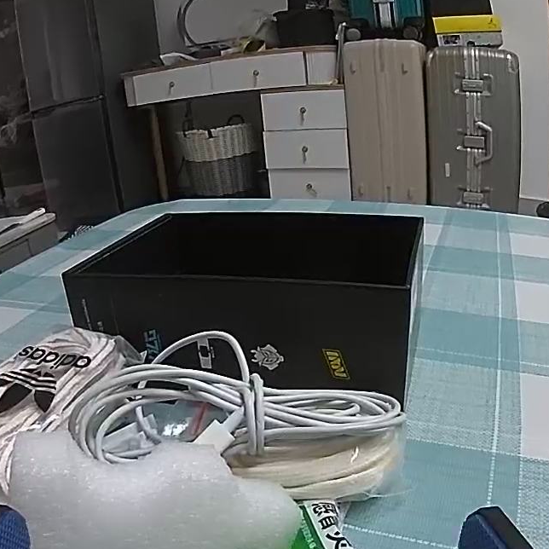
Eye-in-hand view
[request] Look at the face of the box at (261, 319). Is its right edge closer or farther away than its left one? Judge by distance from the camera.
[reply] closer
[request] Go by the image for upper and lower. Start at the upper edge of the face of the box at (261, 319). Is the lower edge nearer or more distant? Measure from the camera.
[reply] more distant
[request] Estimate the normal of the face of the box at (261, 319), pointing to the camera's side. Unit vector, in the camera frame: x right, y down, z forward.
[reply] [-0.31, 0.31, -0.90]
